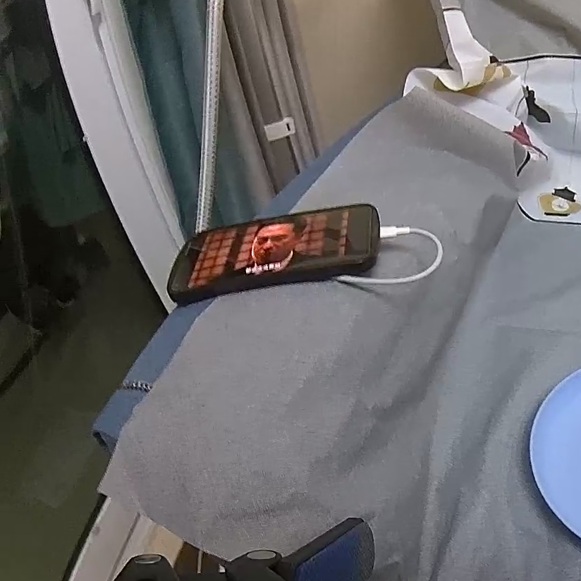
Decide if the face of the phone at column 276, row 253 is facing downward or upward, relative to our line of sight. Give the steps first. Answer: Normal (right, down, forward): x=-0.24, y=-0.74, z=-0.63
Result: upward
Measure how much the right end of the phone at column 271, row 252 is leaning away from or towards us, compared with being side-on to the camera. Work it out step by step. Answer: Ends: right column 380, row 234; left column 165, row 276
Axis, left to right (right, down, forward): x=0.97, y=-0.15, z=-0.20
Result: 14 deg towards us
